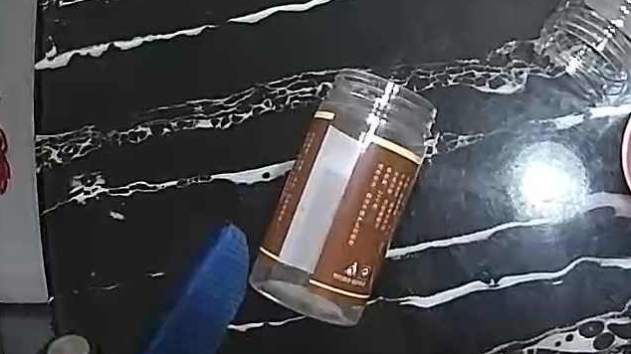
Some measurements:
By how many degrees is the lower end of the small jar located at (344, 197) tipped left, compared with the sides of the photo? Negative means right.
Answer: 20
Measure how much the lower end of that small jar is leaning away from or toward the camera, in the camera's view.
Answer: 2° toward
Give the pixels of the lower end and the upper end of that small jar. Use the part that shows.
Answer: (303, 315) and (387, 79)
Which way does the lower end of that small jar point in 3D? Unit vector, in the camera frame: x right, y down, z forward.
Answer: (-0.35, 0.94, -0.05)
